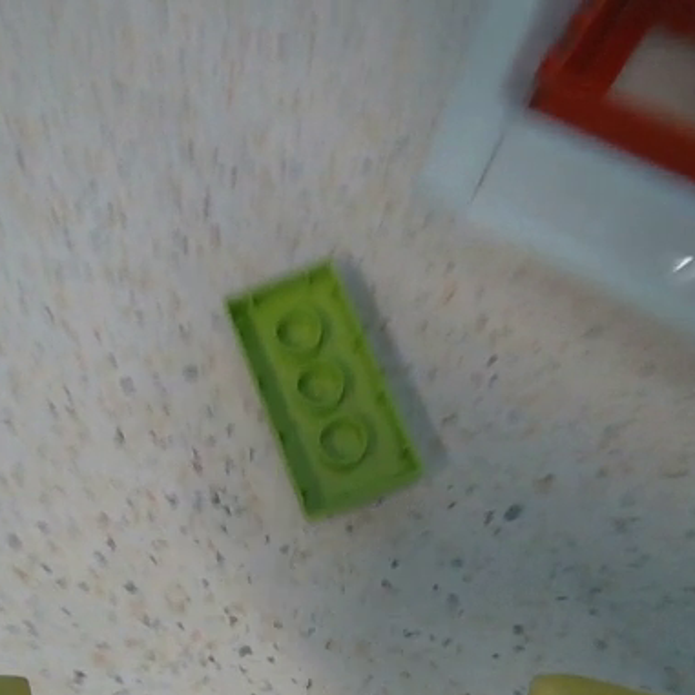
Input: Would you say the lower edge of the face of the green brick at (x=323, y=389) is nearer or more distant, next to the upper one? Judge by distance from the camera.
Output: Nearer.
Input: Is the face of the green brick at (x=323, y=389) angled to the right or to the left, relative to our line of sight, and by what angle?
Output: 3 degrees left.
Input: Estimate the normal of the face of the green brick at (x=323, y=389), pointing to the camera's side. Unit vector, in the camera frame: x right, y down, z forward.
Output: (-0.02, -0.34, -0.94)
